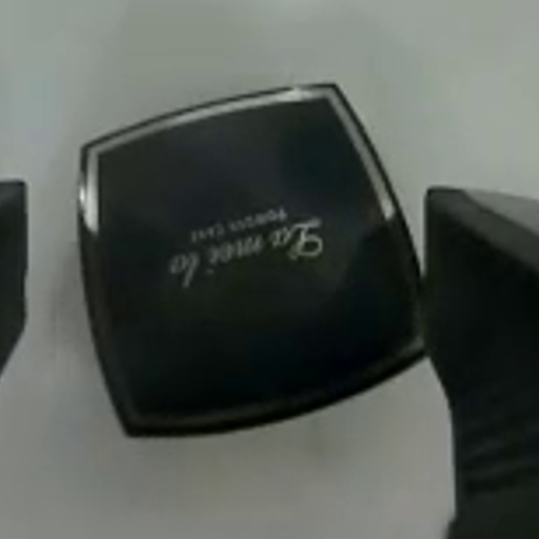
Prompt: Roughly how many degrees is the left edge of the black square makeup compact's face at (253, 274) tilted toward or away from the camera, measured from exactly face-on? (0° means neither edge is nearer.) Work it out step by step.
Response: Normal (right, down, forward): [0.02, -0.05, -1.00]
Result: 0 degrees

